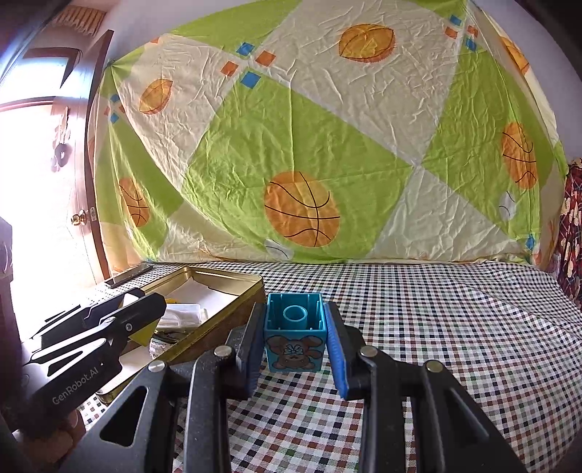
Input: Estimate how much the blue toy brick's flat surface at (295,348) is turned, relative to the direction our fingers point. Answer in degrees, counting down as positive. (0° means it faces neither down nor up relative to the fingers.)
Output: 10
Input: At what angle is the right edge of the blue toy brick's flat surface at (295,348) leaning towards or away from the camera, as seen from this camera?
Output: 3° towards the camera
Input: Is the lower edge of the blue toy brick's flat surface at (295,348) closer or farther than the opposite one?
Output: farther
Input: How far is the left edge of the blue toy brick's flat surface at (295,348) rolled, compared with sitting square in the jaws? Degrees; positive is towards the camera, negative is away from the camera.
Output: -2
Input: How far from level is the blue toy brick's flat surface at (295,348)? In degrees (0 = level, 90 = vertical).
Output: 83°
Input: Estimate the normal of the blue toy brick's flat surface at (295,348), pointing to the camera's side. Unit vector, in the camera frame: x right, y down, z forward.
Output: (-0.05, 0.36, -0.93)
